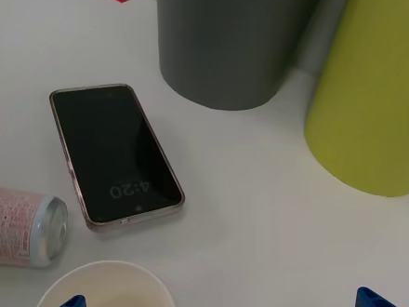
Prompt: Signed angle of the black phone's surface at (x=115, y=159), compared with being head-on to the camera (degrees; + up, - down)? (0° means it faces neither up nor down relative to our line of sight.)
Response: 42

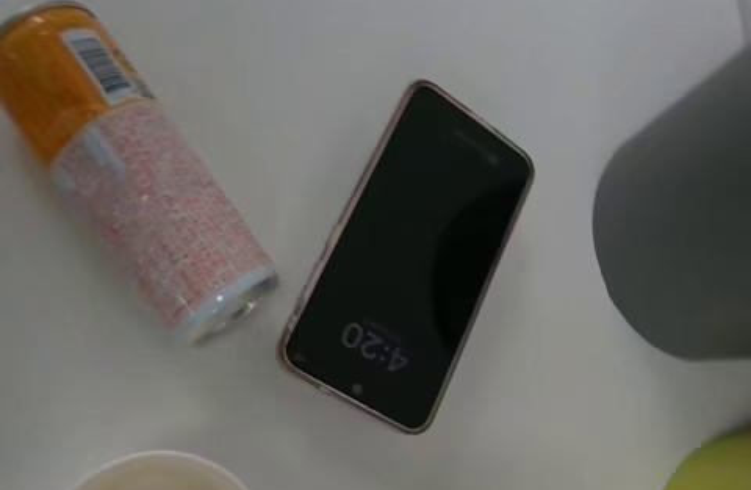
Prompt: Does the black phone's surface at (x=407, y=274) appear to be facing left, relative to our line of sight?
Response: nope

